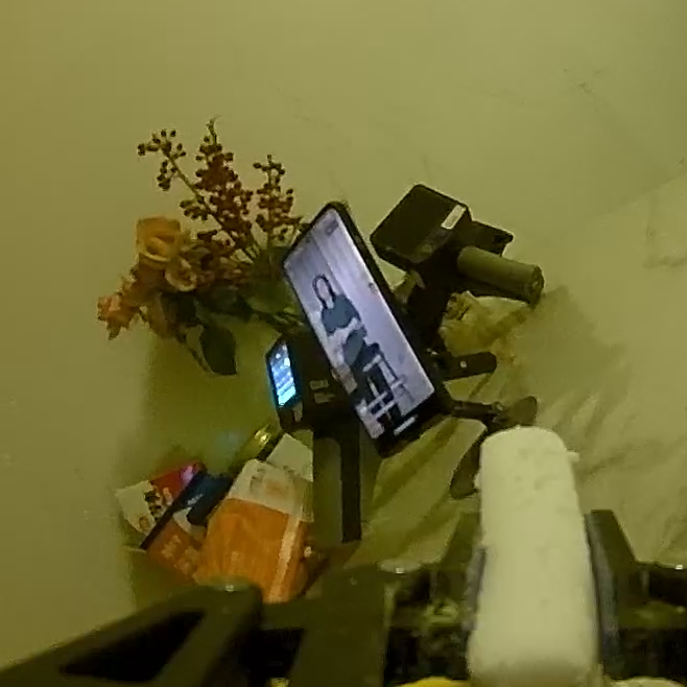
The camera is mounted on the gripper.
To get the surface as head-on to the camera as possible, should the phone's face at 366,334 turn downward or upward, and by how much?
turn it 7 degrees up
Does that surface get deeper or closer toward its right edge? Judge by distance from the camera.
closer
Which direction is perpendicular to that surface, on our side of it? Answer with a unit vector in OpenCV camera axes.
[-0.69, 0.10, -0.72]
